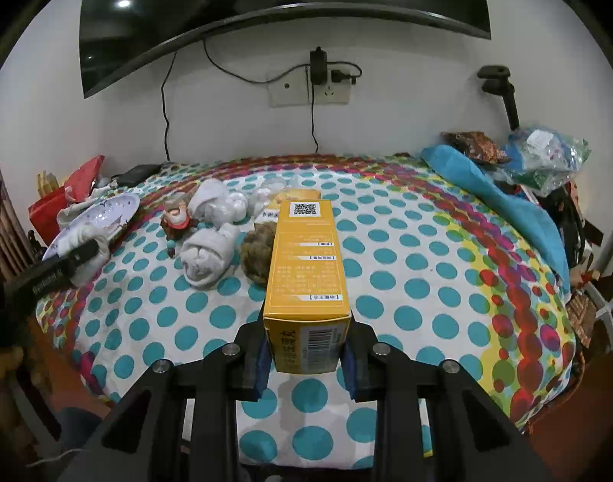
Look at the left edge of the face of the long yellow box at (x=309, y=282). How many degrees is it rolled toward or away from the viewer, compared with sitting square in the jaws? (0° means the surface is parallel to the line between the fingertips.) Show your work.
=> Normal (right, down, forward): (-0.01, -0.70, -0.71)
Line between the fingertips: (1.00, 0.00, 0.01)
Result: Away by 1 deg.
